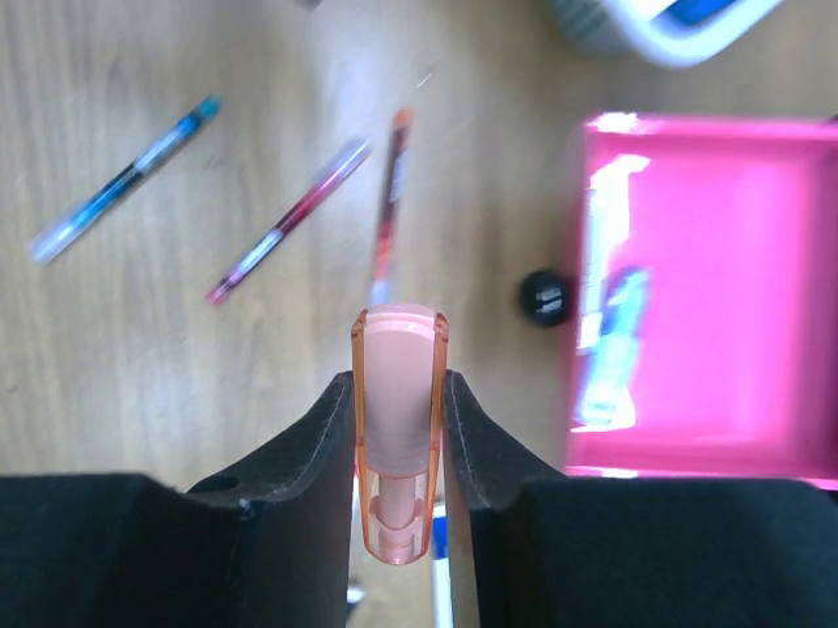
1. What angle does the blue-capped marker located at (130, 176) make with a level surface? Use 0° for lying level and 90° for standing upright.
0 degrees.
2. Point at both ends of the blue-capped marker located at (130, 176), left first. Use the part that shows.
(33, 258) and (219, 100)
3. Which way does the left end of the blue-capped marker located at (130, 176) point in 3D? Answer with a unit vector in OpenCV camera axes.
(-0.73, 0.68, -0.09)
